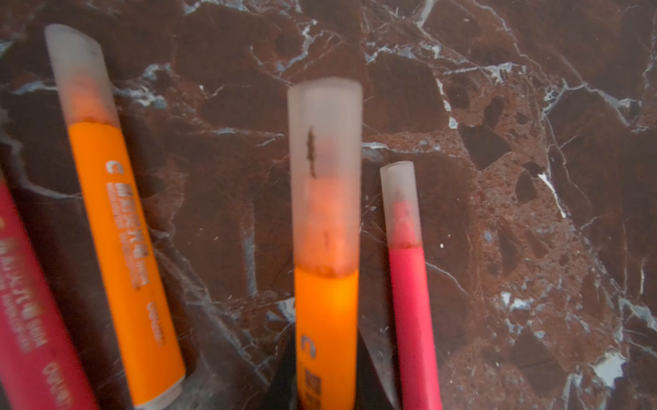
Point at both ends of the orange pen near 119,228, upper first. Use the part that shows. 68,26 and 164,407
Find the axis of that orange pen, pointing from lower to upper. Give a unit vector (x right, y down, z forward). [-0.33, -0.94, 0.08]
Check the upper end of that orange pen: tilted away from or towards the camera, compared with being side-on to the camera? Away.
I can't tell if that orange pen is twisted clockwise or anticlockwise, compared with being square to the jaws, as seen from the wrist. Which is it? Anticlockwise.
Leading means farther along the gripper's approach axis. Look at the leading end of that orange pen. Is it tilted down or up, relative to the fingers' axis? Up.
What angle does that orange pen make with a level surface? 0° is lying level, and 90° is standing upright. 1 deg.
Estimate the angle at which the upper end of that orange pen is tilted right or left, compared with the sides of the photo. Left by 14 deg.
